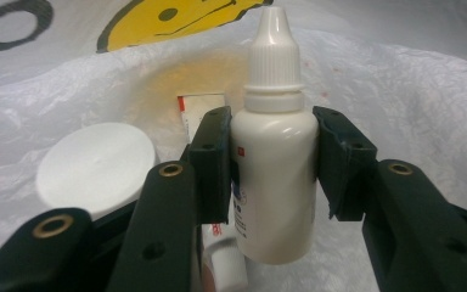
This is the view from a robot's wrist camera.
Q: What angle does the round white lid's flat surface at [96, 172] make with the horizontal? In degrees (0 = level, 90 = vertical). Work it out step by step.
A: Normal (right, down, forward): x=0.04, y=-0.57, z=-0.82
Up: x=0.04, y=-0.58, z=-0.81
Result: 1 degree
